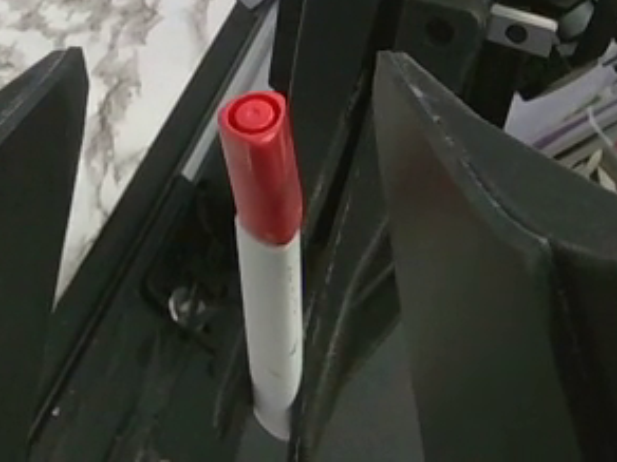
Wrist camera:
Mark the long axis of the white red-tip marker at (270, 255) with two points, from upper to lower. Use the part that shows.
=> (262, 93) and (279, 438)
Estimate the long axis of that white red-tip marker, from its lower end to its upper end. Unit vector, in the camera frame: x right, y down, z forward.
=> [0.01, -0.55, -0.84]
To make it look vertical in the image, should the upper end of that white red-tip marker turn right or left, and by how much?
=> Turn it 3° right
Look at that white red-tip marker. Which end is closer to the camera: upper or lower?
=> The upper end
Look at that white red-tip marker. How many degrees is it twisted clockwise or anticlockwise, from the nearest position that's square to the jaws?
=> 2° anticlockwise
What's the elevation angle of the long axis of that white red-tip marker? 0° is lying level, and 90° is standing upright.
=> 44°
